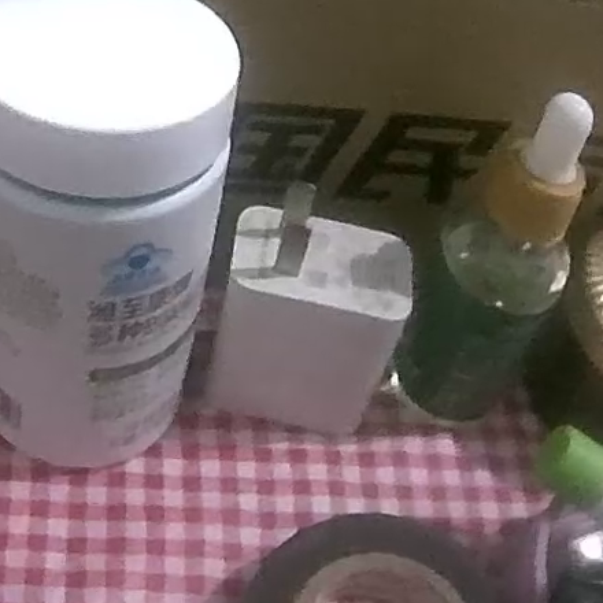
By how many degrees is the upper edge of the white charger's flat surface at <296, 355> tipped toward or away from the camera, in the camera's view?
49° toward
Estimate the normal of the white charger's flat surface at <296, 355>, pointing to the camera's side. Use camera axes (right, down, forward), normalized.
[-0.07, 0.72, -0.69]
